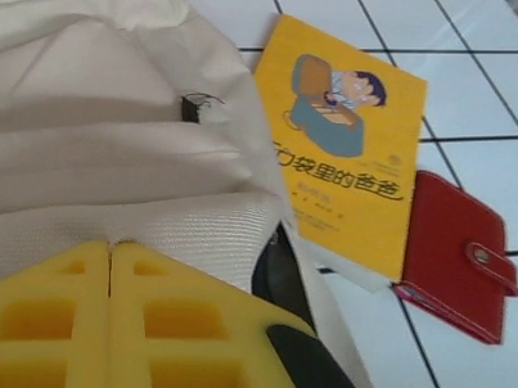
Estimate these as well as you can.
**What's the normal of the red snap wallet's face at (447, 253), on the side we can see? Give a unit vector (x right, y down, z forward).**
(0.45, -0.36, -0.82)

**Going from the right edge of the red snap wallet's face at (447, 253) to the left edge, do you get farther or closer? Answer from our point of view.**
closer

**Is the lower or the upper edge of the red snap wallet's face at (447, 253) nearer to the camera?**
the lower edge

